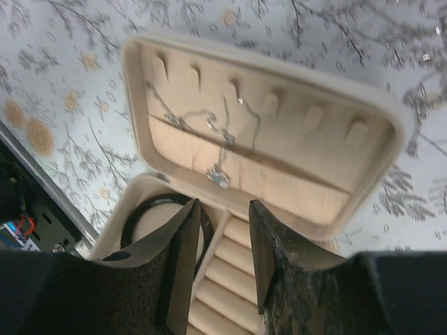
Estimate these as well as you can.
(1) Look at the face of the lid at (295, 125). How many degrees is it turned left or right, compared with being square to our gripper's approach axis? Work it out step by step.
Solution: Normal (right, down, forward): [-0.46, 0.55, -0.70]
Fingers: [0.01, -0.76, 0.65]
Result: left by 27°
